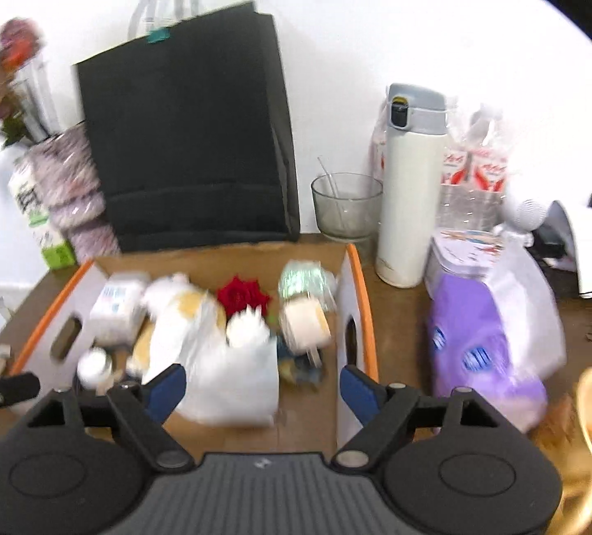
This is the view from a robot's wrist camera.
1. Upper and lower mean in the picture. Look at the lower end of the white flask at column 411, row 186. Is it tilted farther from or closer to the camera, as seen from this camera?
farther
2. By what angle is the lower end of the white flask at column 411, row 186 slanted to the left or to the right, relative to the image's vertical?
7 degrees left
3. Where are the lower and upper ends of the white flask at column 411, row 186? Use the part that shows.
column 393, row 286 and column 418, row 86
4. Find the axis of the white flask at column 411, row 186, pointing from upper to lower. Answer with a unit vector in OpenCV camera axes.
[0.05, 0.77, 0.63]
